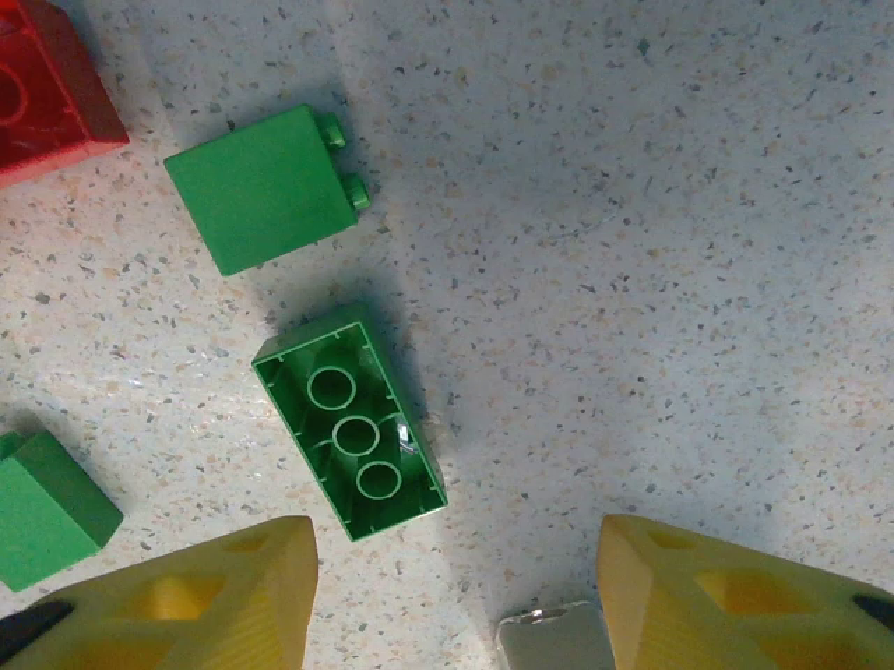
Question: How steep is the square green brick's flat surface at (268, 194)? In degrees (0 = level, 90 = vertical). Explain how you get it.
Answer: Normal (right, down, forward): [0.10, 0.32, -0.94]
Up: [0.11, 0.31, -0.94]
Result: 0 degrees

